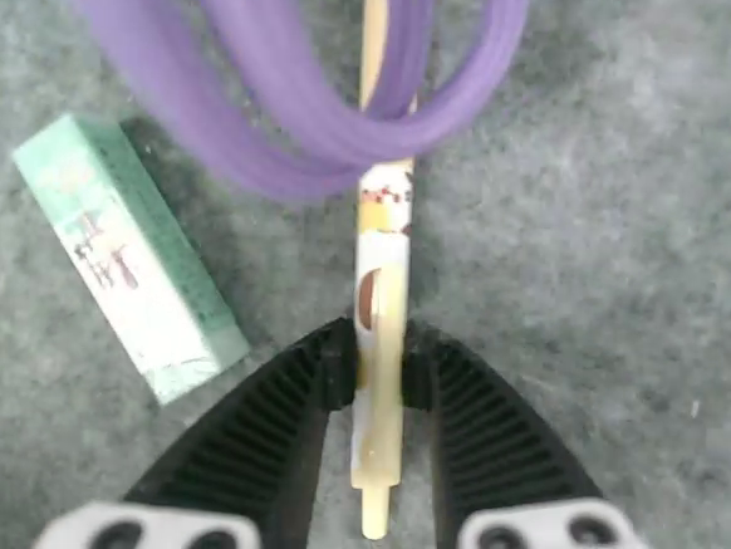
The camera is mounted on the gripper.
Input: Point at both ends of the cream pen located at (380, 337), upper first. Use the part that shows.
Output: (385, 157) and (373, 538)
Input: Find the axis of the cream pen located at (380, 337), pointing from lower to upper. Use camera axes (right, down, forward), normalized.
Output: [0.03, -0.99, -0.12]
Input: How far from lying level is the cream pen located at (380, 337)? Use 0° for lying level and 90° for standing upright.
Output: 2 deg
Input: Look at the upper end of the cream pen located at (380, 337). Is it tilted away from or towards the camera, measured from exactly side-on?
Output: towards
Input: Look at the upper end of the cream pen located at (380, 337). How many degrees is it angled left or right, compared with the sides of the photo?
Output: 2 deg right
